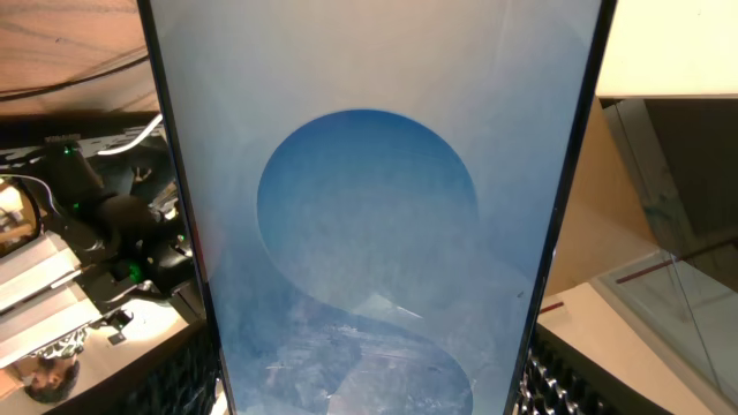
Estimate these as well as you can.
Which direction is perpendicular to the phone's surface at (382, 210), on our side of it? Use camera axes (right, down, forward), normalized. (-0.08, 0.37, -0.92)
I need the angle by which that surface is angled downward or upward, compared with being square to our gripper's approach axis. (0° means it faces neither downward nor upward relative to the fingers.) up by 4°
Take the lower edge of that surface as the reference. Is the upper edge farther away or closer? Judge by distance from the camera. closer
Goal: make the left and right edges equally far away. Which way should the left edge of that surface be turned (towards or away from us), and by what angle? turn it towards us by 3°
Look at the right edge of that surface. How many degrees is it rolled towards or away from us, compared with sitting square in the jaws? towards by 4°
